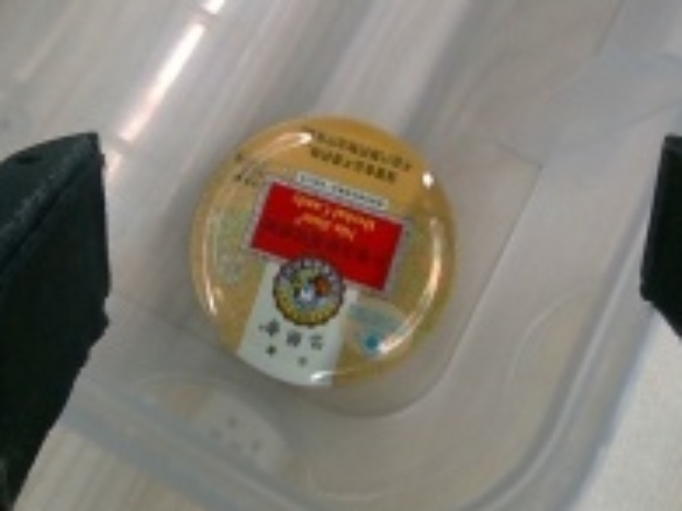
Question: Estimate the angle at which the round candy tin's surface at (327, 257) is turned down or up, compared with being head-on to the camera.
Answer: Up by 1 deg.

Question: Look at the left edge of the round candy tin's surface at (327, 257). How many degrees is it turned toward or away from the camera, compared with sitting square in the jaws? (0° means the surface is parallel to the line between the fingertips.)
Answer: 0 deg.

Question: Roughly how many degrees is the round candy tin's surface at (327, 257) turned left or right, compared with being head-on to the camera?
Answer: Right by 1 deg.

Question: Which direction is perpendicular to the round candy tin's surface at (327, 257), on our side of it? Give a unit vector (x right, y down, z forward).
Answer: x=0.04, y=-0.02, z=-1.00

